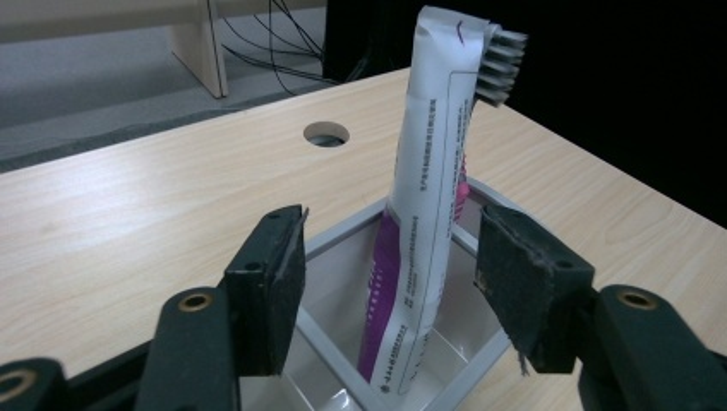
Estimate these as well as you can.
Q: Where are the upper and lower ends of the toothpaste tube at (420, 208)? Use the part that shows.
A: (459, 10) and (382, 401)
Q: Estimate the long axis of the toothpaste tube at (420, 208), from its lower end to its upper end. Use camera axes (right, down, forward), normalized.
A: (0.11, -0.90, -0.43)
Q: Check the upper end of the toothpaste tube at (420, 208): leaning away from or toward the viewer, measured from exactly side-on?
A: Toward
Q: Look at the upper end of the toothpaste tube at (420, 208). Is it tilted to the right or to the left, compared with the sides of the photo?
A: Right
